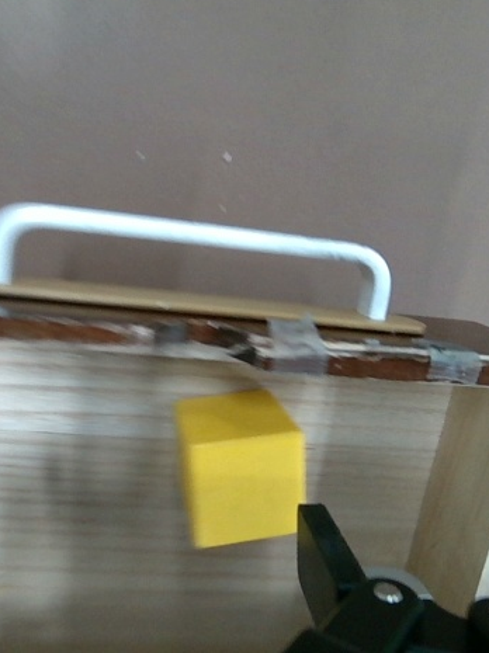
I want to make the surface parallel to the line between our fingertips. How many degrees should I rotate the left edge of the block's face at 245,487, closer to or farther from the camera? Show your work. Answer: Normal (right, down, forward): [0.22, 0.28, -0.93]
Line between the fingertips: [0.99, -0.01, 0.13]
Result: turn it 5° farther from the camera
